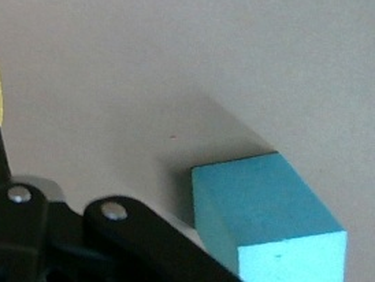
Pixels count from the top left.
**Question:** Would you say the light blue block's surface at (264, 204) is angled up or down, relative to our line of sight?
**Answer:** Up

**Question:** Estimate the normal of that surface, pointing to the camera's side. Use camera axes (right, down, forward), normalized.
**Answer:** (0.01, -0.71, -0.70)

